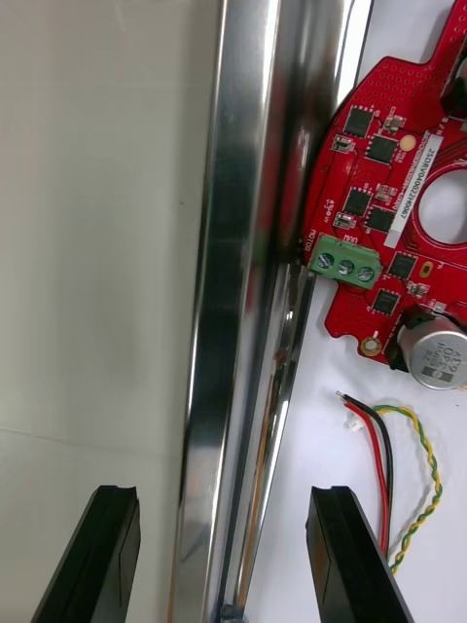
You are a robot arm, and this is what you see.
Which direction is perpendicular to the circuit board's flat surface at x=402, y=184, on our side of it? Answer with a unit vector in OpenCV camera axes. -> x=-0.17, y=0.29, z=-0.94
